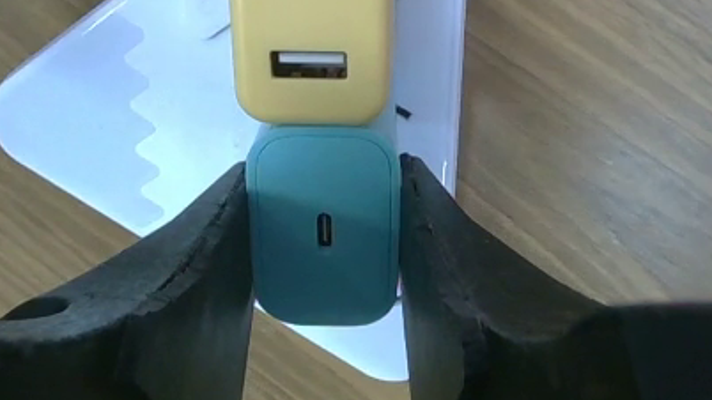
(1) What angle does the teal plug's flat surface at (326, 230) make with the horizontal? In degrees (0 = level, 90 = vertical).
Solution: 14 degrees
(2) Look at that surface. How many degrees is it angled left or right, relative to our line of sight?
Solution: Left by 5 degrees
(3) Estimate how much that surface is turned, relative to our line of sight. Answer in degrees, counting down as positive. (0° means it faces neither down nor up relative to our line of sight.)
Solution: 31
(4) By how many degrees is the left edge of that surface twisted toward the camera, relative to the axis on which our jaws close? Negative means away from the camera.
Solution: -2
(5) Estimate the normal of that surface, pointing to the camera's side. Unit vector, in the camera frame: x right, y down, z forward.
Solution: x=-0.04, y=0.48, z=-0.87
